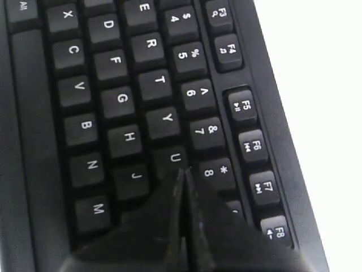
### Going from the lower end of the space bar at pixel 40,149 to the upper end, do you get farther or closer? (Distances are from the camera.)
Farther.

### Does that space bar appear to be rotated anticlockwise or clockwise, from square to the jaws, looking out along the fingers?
Anticlockwise.

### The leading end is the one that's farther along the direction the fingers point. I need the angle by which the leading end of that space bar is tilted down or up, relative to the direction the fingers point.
Up by 60°.

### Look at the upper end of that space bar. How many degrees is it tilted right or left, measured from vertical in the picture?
Left by 7°.

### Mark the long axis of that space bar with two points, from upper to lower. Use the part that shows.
25,29 and 55,270

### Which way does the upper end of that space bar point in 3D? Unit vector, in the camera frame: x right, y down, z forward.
x=-0.20, y=-0.97, z=0.12

